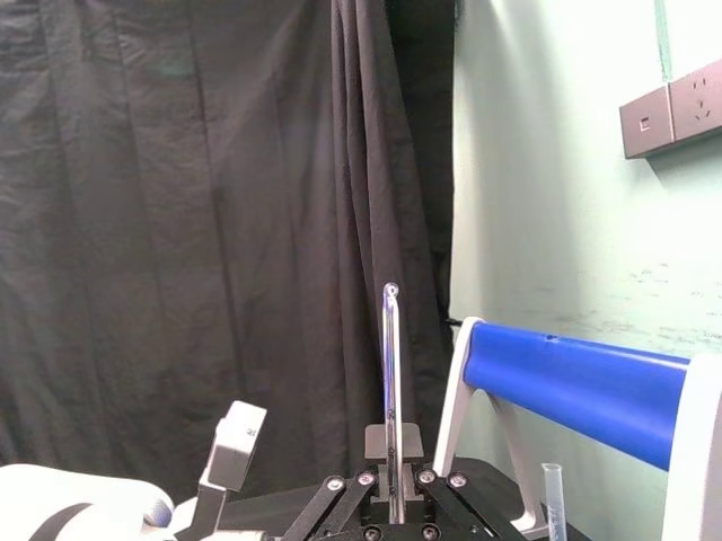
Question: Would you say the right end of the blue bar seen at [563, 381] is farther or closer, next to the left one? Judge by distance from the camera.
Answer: closer

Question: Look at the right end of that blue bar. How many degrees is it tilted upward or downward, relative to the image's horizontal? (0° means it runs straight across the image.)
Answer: 19° down

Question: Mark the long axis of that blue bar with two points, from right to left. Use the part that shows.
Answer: [680, 421] and [467, 348]

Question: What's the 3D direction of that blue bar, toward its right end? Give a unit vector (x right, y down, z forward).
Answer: (0.26, 0.00, -0.97)

